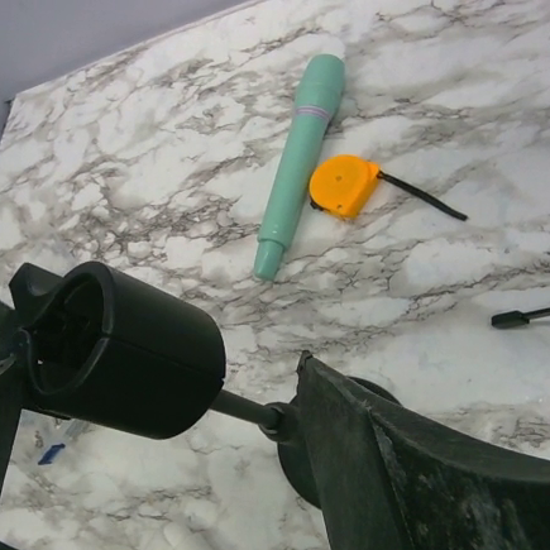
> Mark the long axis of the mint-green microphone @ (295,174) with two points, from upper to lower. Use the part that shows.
(332,55) and (262,279)
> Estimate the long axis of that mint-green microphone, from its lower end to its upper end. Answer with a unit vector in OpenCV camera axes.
x=0.29, y=-0.94, z=0.20
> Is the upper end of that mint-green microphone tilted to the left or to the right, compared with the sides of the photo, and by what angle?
17° to the right.
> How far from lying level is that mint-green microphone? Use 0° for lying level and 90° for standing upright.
3°.
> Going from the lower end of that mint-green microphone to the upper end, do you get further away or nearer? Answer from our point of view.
Further away.
